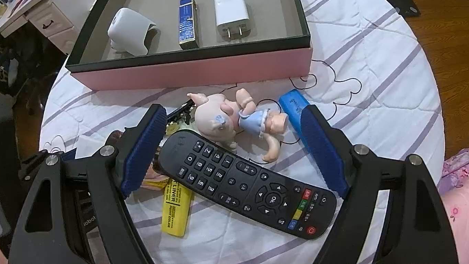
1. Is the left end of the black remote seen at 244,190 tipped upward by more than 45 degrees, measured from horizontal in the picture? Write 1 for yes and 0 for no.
0
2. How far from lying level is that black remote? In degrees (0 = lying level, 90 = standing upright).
9 degrees
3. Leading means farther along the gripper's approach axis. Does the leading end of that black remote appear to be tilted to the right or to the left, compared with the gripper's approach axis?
Left
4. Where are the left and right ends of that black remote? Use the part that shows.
163,144 and 331,220
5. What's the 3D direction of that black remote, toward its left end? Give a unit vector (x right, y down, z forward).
[-0.89, -0.44, 0.14]
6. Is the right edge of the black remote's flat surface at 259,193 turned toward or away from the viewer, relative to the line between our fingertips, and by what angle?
Toward by 3 degrees
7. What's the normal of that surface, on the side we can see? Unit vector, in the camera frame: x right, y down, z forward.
[-0.04, -0.20, -0.98]
